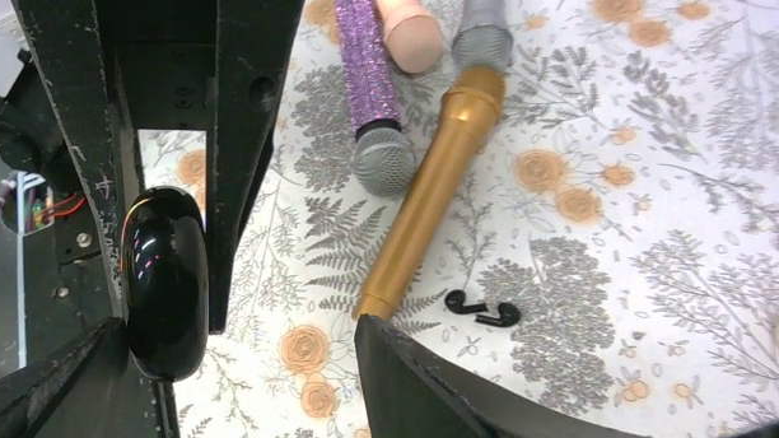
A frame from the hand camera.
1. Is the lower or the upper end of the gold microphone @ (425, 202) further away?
Upper.
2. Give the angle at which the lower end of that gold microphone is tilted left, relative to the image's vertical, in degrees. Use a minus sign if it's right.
26
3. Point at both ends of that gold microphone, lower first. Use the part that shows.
(366, 323) and (490, 68)
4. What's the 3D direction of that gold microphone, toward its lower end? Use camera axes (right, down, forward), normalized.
(-0.40, 0.85, -0.34)
